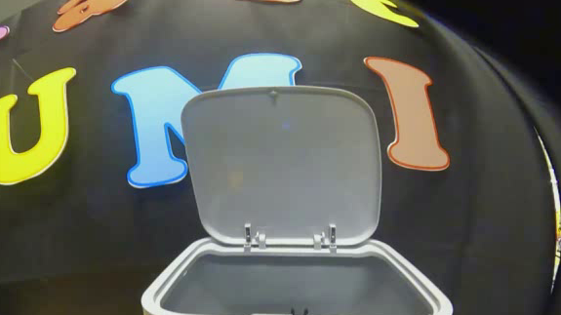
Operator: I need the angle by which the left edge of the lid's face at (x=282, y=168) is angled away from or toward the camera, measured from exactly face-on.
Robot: 0°
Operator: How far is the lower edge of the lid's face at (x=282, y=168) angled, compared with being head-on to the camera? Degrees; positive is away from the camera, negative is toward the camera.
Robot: 6
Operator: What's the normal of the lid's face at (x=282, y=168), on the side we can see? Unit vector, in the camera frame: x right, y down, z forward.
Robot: [0.00, 0.06, -1.00]
